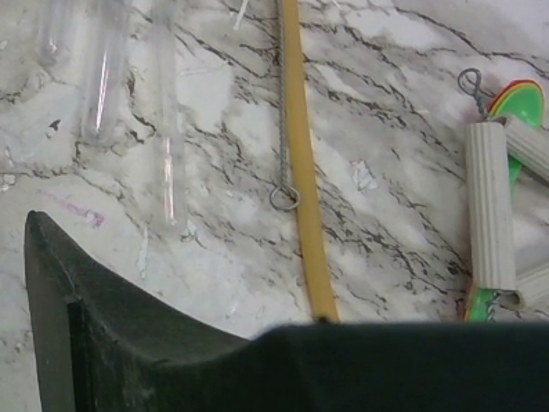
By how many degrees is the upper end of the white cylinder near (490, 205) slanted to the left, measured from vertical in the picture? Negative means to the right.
3

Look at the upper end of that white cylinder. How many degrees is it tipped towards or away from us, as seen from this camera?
8° away from us

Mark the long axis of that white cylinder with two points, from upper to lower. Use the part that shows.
(485, 122) and (495, 289)

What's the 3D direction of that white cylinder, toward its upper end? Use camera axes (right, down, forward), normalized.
x=0.03, y=-0.99, z=0.12

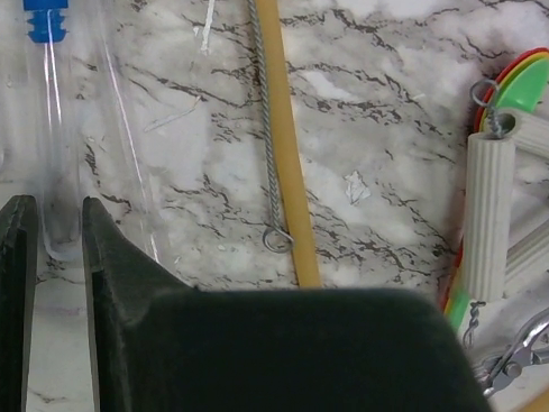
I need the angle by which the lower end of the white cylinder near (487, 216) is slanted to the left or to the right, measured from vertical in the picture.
3° to the left

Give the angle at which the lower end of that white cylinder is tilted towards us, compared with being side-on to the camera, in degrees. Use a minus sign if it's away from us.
-28

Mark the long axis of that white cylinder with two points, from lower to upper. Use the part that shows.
(482, 300) and (491, 134)

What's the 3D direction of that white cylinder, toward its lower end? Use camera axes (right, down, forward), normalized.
x=0.06, y=0.89, z=0.46

